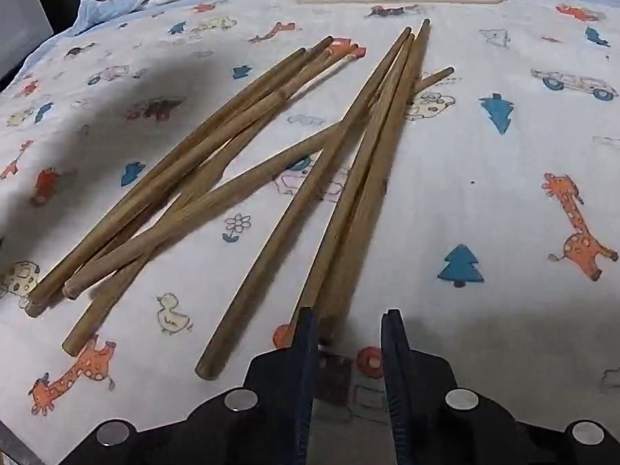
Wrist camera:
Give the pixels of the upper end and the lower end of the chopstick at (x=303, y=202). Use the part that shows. (x=411, y=30) and (x=200, y=377)
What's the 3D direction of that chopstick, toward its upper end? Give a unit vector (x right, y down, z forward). x=0.43, y=-0.76, z=0.48
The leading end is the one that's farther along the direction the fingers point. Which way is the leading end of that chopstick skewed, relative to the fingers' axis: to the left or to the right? Right.
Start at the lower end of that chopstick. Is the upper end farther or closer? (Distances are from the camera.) Farther.
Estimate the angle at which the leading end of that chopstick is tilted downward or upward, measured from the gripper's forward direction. 39° up.
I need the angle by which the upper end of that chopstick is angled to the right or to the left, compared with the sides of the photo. 31° right.
